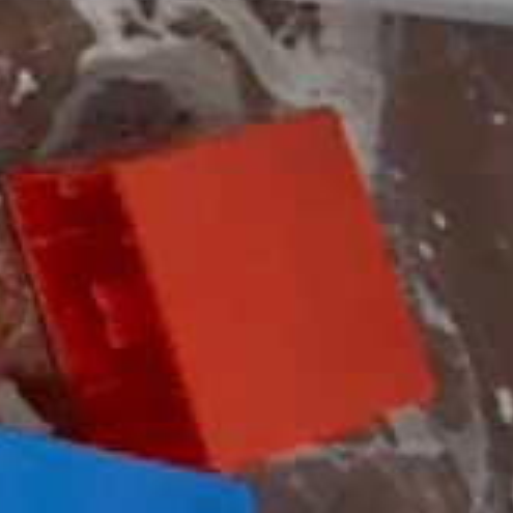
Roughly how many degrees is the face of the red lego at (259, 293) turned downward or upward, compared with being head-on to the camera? Upward by 7°.
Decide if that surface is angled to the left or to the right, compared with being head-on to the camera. To the right.
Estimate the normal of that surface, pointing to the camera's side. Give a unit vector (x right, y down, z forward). (0.80, -0.08, -0.60)
